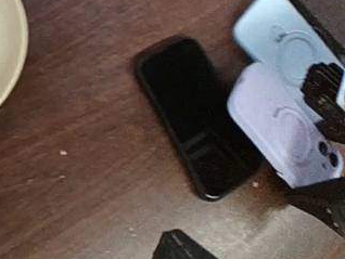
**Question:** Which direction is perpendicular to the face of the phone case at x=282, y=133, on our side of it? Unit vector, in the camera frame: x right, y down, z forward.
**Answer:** (0.35, -0.32, -0.88)

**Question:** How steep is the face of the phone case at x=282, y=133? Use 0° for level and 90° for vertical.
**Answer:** 9°.

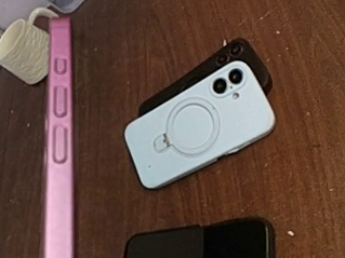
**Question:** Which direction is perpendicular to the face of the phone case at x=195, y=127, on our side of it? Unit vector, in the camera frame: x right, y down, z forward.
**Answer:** (-0.45, -0.20, -0.87)

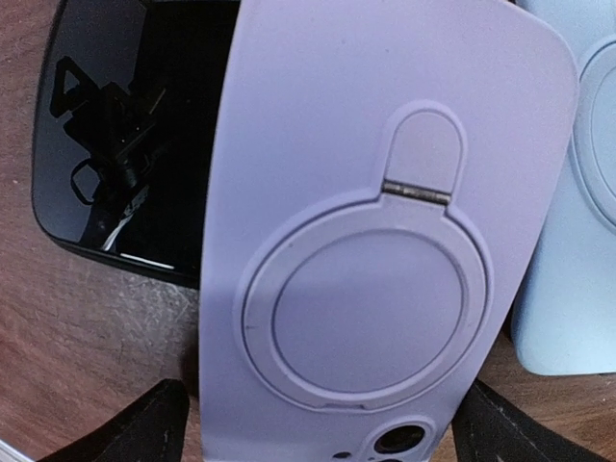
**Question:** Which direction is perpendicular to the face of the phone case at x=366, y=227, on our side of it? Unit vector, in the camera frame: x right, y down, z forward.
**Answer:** (0.04, 0.31, -0.95)

